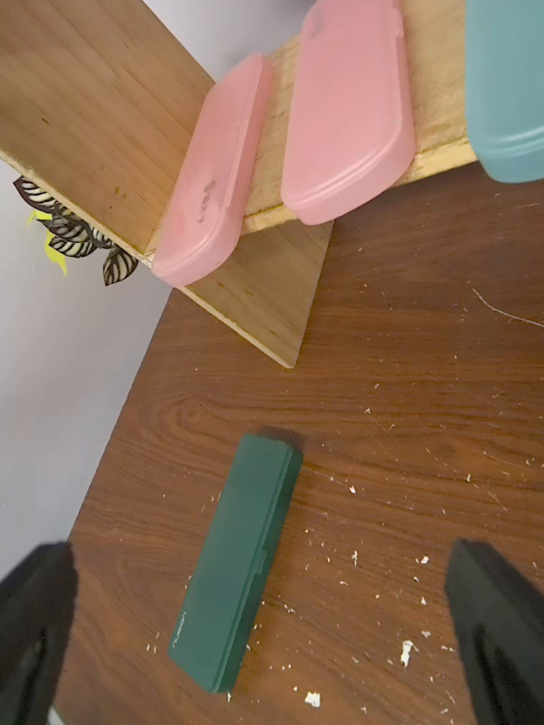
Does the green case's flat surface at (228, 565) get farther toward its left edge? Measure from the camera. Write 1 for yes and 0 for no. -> 1
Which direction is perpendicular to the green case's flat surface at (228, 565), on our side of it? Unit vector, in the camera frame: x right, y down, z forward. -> x=-0.65, y=-0.45, z=-0.61
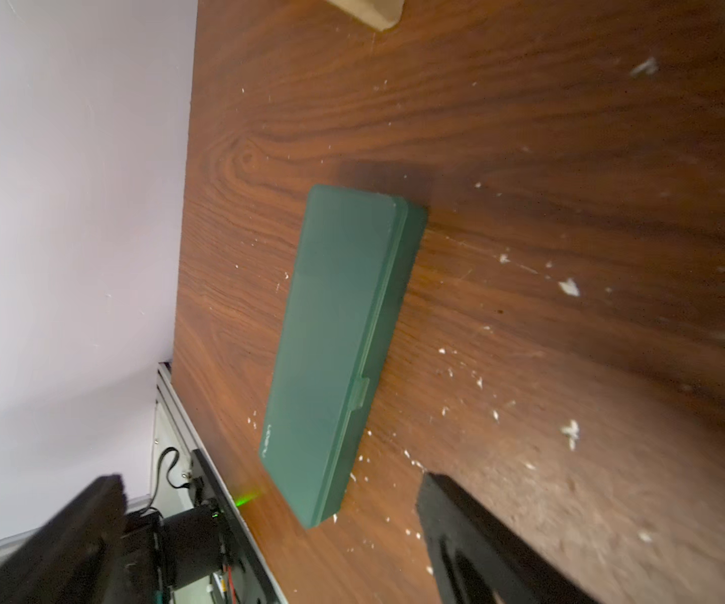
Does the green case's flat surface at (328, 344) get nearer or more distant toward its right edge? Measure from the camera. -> Nearer.
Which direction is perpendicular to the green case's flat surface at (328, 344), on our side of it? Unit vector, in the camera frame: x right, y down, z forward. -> x=-0.67, y=0.01, z=-0.74
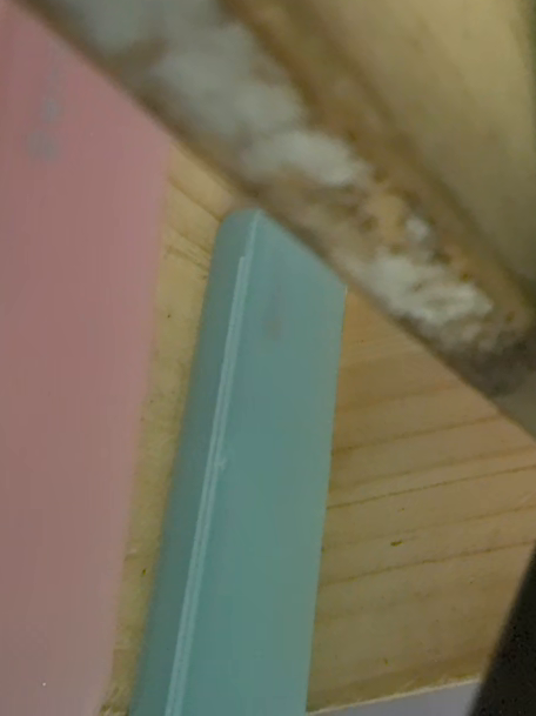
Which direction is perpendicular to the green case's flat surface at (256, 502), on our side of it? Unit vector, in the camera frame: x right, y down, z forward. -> x=0.81, y=-0.13, z=-0.58
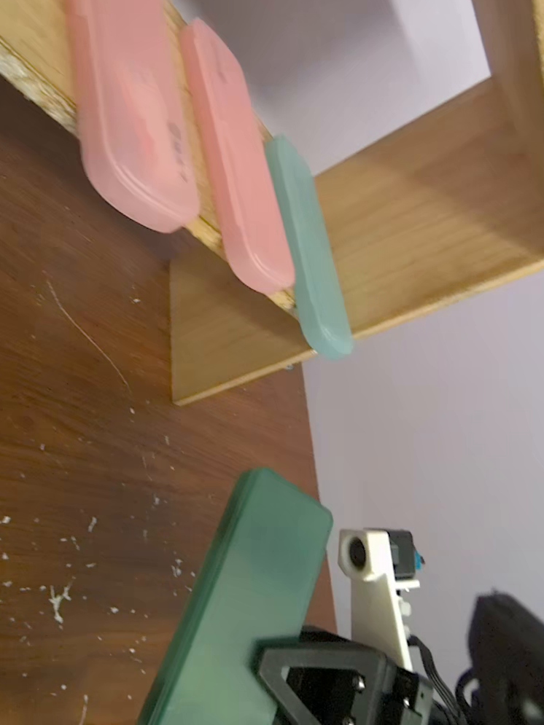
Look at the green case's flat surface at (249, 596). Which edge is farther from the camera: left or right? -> Right.
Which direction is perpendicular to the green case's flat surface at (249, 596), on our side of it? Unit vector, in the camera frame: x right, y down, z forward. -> x=0.62, y=-0.25, z=-0.74
